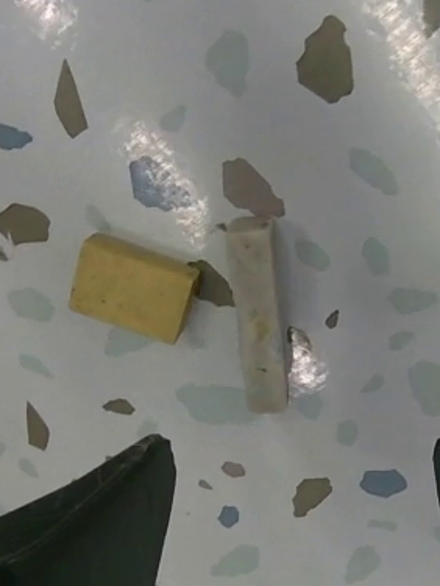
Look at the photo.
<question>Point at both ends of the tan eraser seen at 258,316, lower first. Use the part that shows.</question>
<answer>267,413 and 248,217</answer>
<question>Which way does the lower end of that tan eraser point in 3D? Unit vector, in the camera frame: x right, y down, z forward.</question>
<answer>x=0.11, y=0.94, z=0.31</answer>
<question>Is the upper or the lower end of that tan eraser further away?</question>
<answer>The lower end</answer>
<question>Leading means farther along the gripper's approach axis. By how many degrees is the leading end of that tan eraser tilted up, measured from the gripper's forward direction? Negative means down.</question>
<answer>66</answer>
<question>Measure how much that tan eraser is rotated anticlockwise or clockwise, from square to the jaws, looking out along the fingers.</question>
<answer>4° anticlockwise</answer>
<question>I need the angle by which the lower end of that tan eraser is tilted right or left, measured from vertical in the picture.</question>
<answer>6° right</answer>
